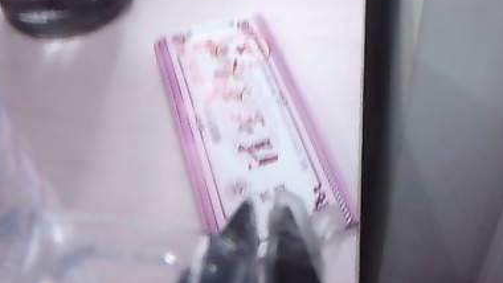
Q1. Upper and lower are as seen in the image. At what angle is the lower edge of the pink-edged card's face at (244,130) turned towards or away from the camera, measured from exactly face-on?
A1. 34° towards

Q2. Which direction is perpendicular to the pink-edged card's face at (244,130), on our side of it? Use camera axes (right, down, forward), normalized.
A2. [-0.06, -0.55, -0.84]

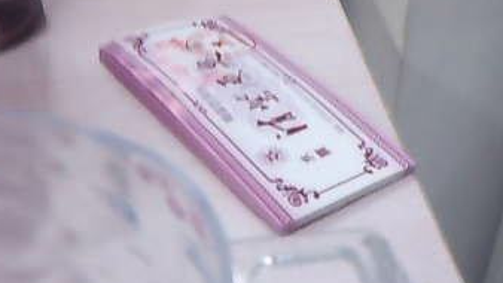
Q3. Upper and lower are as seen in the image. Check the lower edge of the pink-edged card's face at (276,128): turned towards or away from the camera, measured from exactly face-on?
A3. towards

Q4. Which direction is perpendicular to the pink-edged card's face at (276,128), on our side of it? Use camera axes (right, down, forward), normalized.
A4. [-0.01, -0.77, -0.64]

